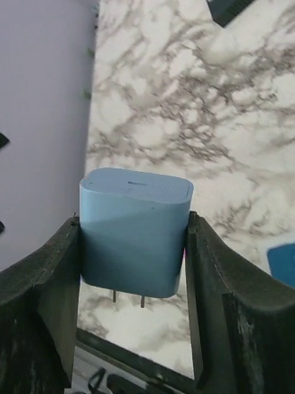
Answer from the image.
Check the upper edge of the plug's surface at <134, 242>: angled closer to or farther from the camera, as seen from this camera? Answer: closer to the camera
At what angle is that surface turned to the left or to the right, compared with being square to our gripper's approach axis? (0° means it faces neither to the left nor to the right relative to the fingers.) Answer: 6° to the left
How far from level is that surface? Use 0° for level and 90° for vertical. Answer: 50°
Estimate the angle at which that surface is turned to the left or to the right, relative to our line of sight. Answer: 9° to the left
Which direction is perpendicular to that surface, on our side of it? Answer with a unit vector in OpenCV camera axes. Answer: (-0.11, 0.38, -0.92)
